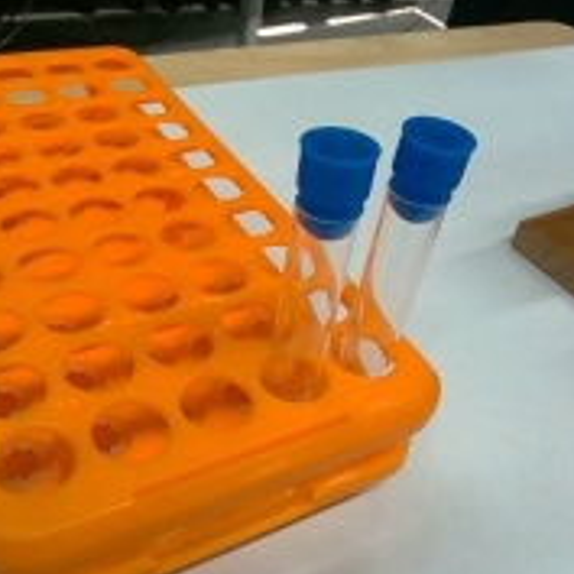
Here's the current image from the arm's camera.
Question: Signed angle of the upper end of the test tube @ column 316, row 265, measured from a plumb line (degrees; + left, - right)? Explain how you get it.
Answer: Ends: upper column 347, row 129; lower column 286, row 400
Axis, lower to upper (right, down, forward): (0.14, -0.73, -0.67)
Up: (0.14, -0.76, -0.63)
Result: -1

